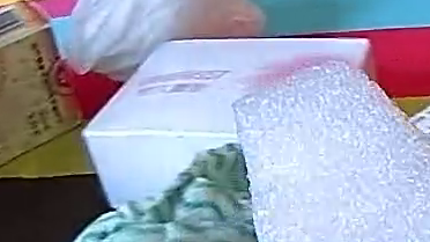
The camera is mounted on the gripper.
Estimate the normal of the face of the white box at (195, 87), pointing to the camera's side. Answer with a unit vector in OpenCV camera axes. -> [-0.24, -0.83, -0.50]
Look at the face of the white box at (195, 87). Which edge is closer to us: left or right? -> the right edge
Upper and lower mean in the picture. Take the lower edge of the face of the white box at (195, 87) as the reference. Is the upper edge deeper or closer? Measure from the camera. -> deeper
